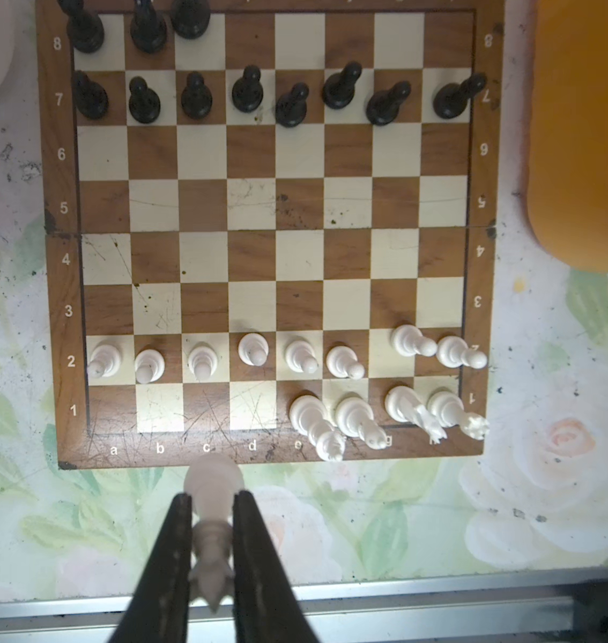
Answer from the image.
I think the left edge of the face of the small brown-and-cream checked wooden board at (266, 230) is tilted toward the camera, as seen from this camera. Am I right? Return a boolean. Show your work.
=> Normal (right, down, forward): x=0.26, y=0.11, z=-0.96
Result: True
